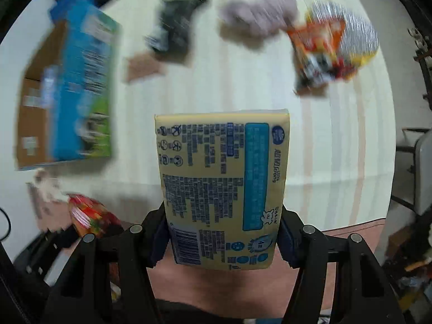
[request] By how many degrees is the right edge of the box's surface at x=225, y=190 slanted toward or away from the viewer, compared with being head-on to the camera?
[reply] 2° toward.
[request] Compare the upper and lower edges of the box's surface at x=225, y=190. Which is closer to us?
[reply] Upper.
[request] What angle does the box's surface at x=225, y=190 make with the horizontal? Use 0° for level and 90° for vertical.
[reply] 11°.
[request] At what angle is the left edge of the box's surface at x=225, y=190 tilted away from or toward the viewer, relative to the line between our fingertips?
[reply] 3° away.
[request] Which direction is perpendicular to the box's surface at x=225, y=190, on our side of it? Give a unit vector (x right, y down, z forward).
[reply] x=-0.09, y=0.27, z=-0.96
